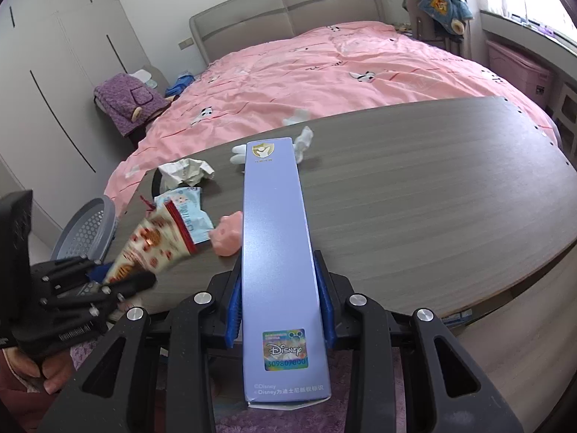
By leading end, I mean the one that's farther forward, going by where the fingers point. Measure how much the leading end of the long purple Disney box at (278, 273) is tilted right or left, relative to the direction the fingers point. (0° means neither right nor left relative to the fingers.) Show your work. Ends: upper (268, 138); lower (289, 405)
Axis, lower to upper (right, down, forward): (-0.10, -0.79, 0.61)
Fingers: (-0.03, -0.33, 0.94)
Result: 5 degrees left
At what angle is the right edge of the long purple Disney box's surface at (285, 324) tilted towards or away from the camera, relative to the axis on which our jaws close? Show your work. Normal (right, down, forward): (-0.11, -0.61, -0.78)
Line between the fingertips: (1.00, 0.00, 0.04)
Result: 8 degrees towards
